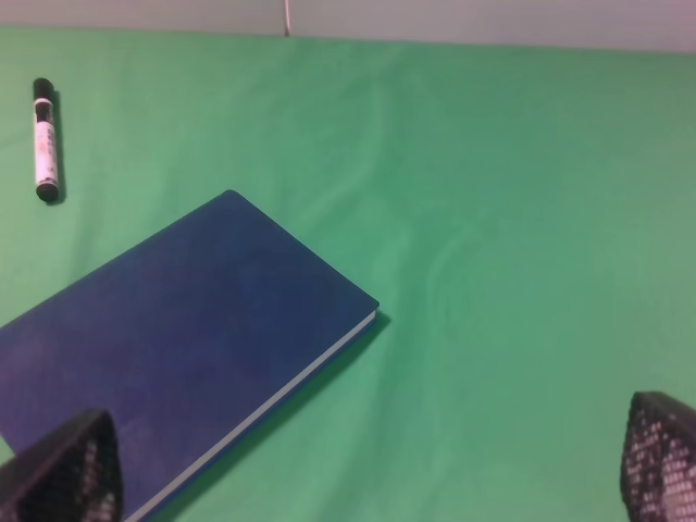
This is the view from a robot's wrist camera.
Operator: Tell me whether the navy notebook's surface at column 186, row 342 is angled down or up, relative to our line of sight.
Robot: Up
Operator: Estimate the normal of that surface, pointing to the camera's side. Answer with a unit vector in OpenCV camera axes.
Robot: (0.02, -0.66, -0.75)
